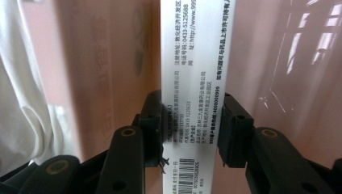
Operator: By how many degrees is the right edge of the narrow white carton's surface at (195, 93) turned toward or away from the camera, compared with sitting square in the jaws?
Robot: Toward by 2°
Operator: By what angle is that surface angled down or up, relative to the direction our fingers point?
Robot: Down by 3°
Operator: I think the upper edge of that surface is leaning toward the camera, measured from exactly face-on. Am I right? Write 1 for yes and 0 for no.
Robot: 1
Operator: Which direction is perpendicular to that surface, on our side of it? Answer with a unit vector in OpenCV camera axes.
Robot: (-0.03, 0.35, -0.94)
